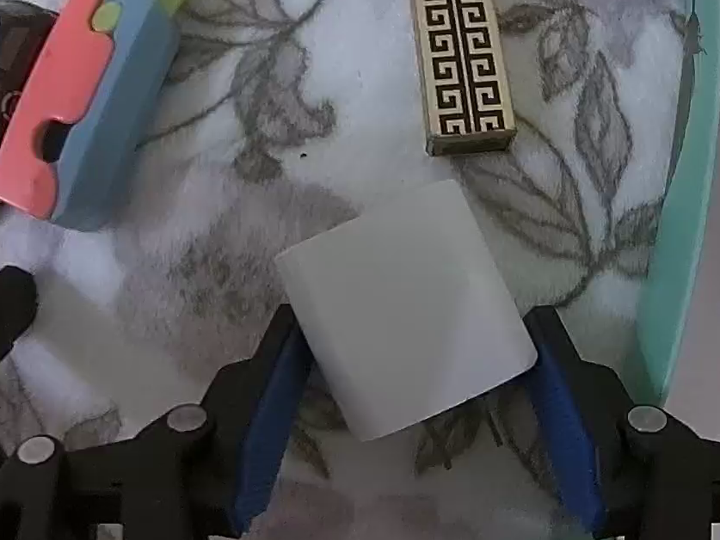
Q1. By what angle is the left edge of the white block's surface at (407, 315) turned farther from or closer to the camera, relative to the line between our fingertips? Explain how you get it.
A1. Normal (right, down, forward): x=-0.15, y=-0.03, z=-0.99
Line between the fingertips: x=1.00, y=0.01, z=-0.09
Result: Farther by 4°

